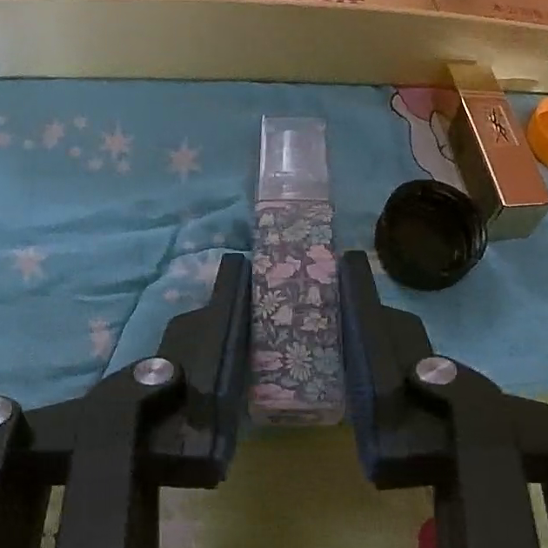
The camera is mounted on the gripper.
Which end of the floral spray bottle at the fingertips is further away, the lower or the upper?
Upper
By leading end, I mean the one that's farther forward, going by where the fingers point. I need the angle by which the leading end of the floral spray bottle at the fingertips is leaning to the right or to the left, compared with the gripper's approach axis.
0°
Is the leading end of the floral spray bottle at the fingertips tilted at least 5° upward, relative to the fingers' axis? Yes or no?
Yes
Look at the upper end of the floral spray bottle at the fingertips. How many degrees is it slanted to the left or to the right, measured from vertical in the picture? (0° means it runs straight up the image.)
Left by 1°
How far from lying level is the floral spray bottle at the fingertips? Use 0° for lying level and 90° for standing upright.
3°
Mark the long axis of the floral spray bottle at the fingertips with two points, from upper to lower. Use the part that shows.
(294, 115) and (297, 426)
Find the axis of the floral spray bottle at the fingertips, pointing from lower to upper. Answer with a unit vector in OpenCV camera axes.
x=0.02, y=-0.87, z=0.50
